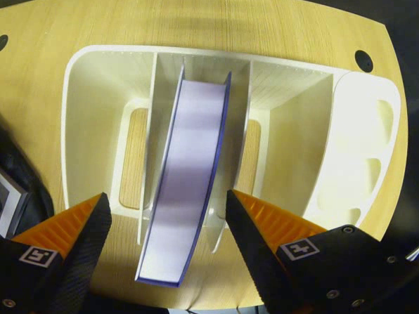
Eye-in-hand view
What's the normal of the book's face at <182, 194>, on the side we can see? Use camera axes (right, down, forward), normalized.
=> (0.10, 0.06, -0.99)
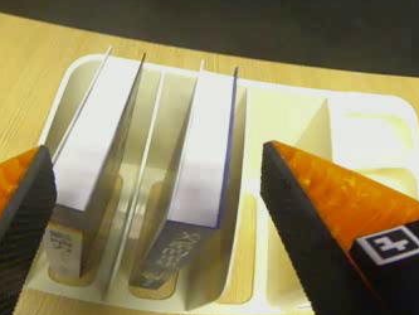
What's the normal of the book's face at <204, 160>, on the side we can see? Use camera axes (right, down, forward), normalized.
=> (0.21, -0.57, -0.79)
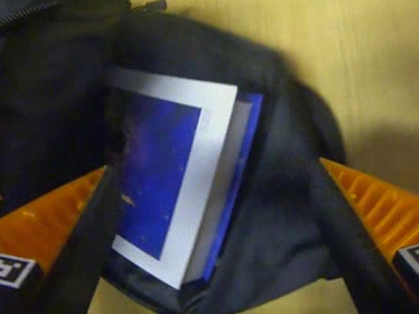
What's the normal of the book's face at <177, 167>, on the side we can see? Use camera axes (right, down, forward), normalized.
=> (-0.61, 0.00, -0.79)
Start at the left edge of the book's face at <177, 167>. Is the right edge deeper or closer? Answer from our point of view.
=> Closer.
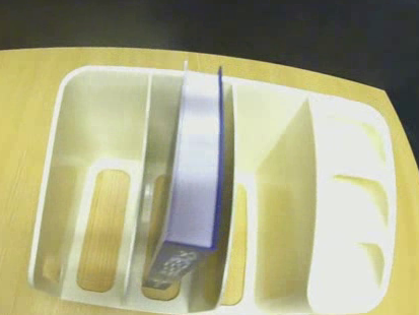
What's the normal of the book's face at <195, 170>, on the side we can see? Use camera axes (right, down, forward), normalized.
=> (0.20, -0.52, -0.83)
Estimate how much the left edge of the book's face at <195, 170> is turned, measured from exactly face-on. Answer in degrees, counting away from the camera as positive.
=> -11
